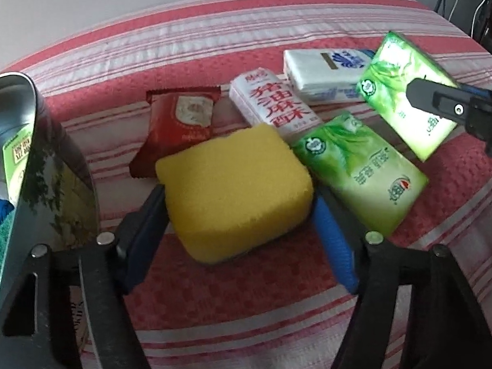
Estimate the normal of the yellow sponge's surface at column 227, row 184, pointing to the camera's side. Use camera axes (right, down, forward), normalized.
(-0.05, -0.57, -0.82)
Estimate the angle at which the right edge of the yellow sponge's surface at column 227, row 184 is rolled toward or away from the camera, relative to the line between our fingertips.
5° toward the camera.
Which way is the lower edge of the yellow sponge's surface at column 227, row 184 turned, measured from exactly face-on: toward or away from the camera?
Toward the camera.
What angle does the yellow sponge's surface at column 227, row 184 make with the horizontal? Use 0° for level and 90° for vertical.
6°.
